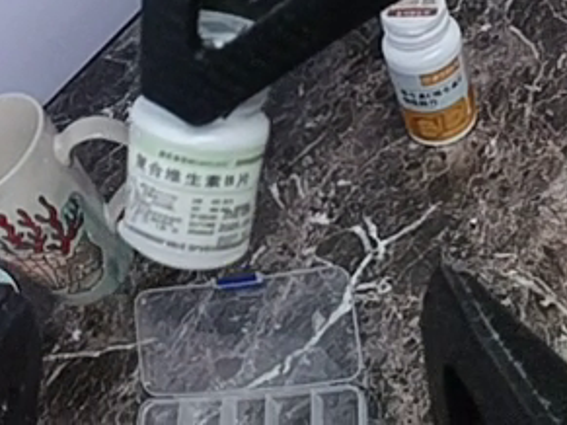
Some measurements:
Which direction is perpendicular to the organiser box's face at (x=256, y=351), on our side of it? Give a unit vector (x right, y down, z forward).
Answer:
[-0.32, -0.56, -0.76]
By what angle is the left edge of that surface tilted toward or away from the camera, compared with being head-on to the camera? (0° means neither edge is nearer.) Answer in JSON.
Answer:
{"direction": "away", "degrees": 22}
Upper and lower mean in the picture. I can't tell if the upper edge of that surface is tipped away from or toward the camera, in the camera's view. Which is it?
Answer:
Away.
